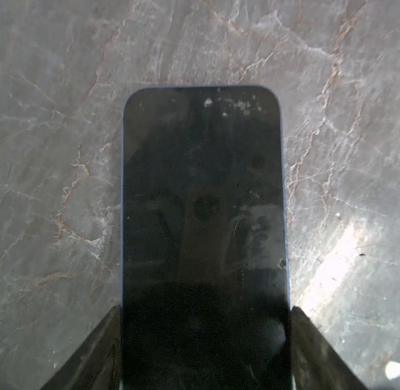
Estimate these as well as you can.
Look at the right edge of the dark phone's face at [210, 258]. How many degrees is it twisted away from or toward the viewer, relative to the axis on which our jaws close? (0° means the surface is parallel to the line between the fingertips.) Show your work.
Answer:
Normal (right, down, forward): x=-0.02, y=-0.10, z=-0.99
Line between the fingertips: x=1.00, y=0.00, z=-0.02
Result: 0°
